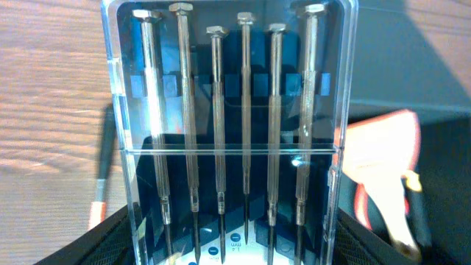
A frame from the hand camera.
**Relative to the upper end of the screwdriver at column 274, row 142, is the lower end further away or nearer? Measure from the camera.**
Further away.

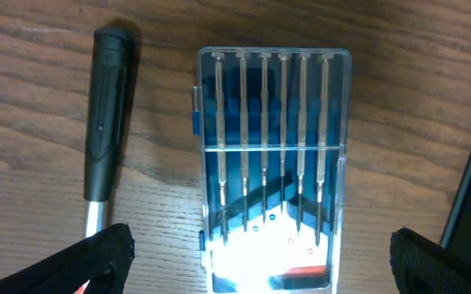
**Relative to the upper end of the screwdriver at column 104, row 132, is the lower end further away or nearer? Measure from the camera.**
Further away.

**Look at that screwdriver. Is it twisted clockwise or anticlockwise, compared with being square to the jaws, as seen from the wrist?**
Clockwise.

